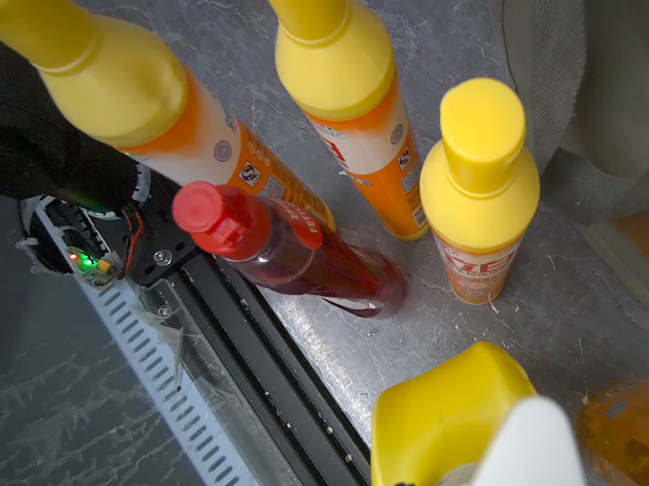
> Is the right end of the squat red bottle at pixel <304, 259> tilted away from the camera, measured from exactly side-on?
Yes
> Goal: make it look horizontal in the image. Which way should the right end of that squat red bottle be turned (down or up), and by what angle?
Turn it 26 degrees up
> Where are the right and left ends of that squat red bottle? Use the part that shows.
<402, 305> and <175, 197>
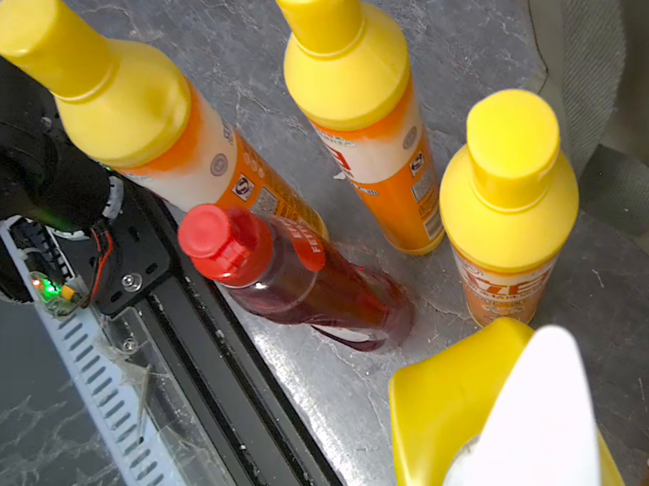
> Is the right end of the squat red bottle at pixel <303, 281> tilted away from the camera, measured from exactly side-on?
Yes
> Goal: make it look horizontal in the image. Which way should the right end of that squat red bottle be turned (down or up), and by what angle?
Turn it 26 degrees up
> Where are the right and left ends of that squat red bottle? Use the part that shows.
<409, 332> and <181, 222>
